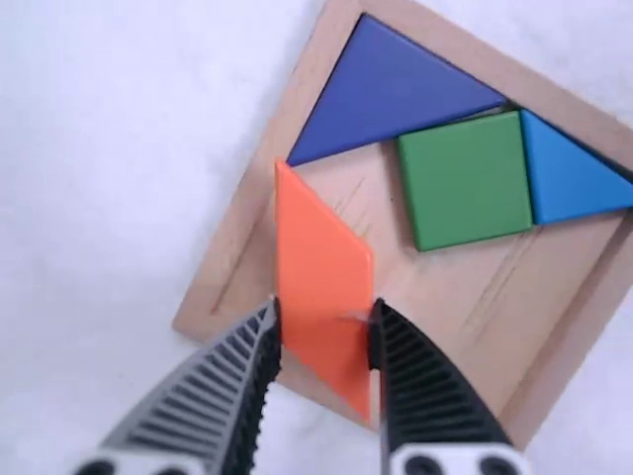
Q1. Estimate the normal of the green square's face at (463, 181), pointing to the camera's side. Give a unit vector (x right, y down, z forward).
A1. (-0.01, 0.12, -0.99)

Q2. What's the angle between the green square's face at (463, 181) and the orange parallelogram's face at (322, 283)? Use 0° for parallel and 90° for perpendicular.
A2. 7 degrees

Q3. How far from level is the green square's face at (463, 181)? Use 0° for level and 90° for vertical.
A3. 2 degrees

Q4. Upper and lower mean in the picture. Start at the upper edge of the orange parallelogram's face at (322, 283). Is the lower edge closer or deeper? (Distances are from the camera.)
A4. deeper

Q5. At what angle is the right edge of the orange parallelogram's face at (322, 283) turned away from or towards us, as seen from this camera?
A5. 4 degrees towards us

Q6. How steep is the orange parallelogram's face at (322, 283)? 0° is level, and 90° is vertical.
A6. 5 degrees

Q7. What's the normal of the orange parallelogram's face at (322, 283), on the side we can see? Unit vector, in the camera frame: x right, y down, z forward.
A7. (-0.08, 0.21, -0.97)

